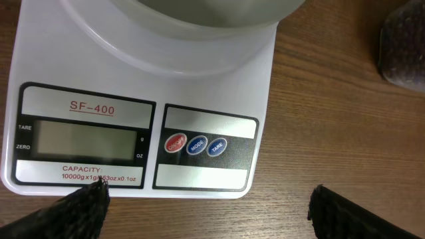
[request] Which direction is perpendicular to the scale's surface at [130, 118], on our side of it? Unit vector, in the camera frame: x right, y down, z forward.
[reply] x=0.32, y=0.11, z=-0.94
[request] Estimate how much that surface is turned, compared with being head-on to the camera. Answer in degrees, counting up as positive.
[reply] -6
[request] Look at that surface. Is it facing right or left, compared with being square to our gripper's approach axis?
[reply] right
